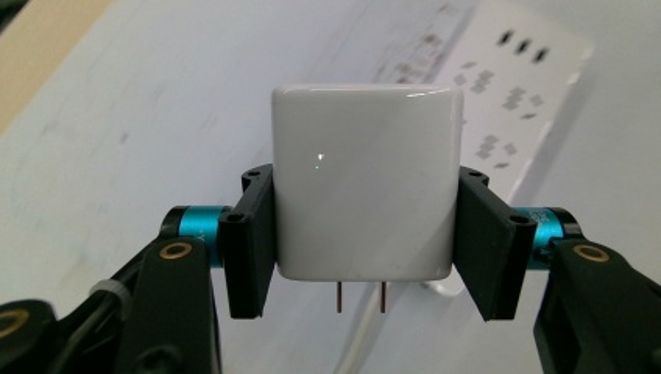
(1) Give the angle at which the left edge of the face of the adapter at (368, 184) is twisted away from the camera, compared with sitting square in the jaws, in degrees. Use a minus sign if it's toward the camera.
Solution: 3
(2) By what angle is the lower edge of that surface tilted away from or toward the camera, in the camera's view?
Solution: 13° away
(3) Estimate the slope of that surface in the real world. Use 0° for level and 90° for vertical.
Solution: 25°
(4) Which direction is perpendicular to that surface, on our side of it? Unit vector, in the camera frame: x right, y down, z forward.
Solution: (-0.04, 0.22, -0.97)
